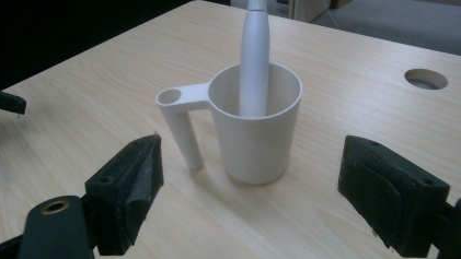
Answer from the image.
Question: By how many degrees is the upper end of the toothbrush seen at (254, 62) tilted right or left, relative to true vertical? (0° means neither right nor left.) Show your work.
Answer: Ends: upper (257, 0); lower (252, 116)
Axis, lower to upper (right, down, forward): [0.02, -0.95, -0.32]
Up: [-0.10, -0.67, -0.74]
Result: Right by 5 degrees

